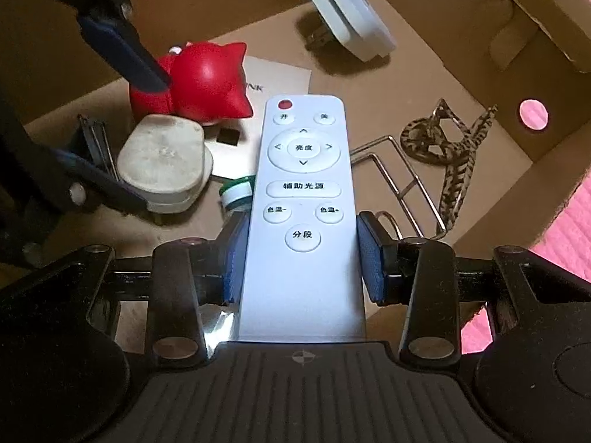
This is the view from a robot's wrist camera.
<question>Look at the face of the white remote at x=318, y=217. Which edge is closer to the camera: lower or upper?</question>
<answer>Lower.</answer>
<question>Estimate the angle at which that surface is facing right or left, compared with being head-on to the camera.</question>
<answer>Left by 3°.</answer>
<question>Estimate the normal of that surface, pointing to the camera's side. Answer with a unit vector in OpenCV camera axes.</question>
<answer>(-0.07, -0.66, -0.75)</answer>
